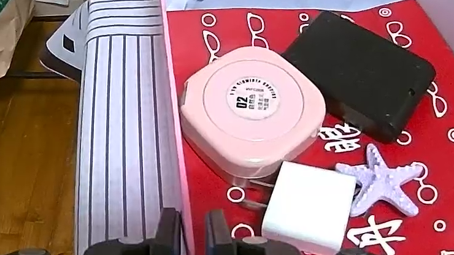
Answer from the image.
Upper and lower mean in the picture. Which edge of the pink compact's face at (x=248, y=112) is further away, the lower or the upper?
the upper edge
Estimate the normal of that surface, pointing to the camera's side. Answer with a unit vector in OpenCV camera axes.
(0.06, -0.53, -0.85)
